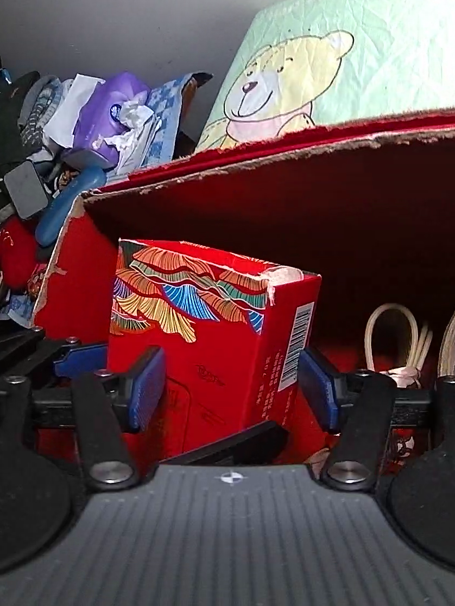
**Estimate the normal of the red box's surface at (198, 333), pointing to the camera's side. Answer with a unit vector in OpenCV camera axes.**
(-0.62, 0.05, -0.79)

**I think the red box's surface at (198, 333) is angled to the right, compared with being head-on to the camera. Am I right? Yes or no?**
No.

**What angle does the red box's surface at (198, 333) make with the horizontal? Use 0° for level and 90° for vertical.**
21°.

